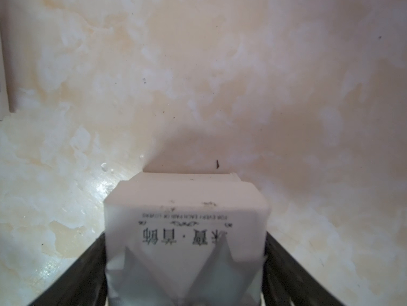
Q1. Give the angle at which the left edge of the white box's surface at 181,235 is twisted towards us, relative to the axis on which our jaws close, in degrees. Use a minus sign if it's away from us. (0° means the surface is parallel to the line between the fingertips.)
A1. -2

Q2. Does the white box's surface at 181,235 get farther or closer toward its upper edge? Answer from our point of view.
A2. Closer

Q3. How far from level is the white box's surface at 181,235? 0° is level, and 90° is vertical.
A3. 2°

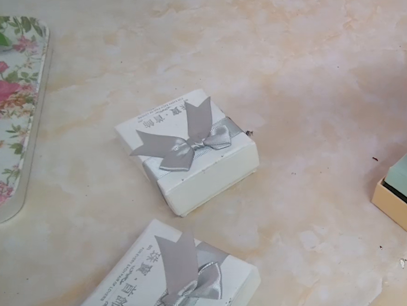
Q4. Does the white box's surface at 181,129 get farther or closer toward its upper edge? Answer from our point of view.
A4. Farther

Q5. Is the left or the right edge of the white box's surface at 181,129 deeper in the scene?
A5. Left

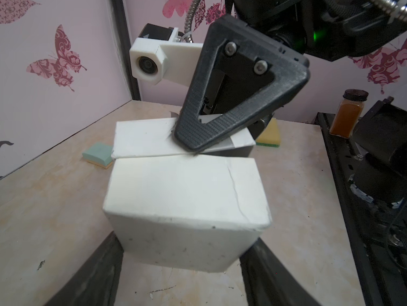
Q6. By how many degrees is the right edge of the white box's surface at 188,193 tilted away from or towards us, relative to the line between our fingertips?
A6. Away by 1°

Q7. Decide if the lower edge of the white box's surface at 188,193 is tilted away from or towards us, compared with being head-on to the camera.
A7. Towards

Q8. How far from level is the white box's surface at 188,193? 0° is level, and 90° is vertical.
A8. 15°

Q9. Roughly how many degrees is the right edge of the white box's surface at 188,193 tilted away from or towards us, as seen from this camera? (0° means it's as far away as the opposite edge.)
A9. Away by 4°

